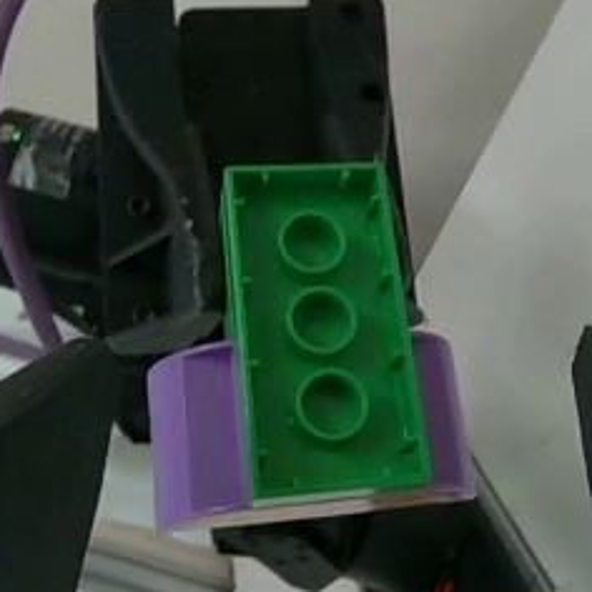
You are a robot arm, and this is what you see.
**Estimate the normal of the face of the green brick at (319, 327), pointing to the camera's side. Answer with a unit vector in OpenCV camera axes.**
(0.09, -0.34, -0.94)

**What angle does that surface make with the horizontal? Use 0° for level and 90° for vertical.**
72 deg

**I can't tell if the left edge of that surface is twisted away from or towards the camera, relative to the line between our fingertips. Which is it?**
towards

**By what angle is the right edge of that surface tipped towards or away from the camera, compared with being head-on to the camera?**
7 deg away

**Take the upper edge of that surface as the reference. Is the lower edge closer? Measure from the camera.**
yes

